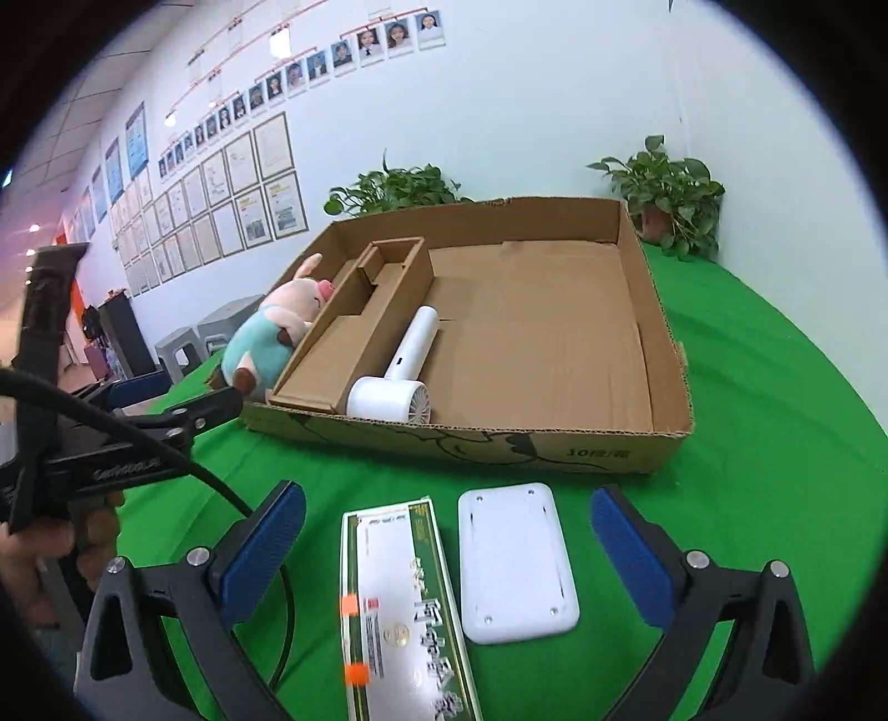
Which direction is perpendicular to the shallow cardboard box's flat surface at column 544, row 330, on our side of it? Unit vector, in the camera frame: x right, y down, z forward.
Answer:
x=-0.23, y=-0.64, z=-0.73
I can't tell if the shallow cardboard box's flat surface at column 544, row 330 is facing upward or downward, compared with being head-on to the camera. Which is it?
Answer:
Up.
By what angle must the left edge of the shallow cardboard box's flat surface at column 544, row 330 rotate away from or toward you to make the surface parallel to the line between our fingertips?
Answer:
Turn it toward me by 13°.
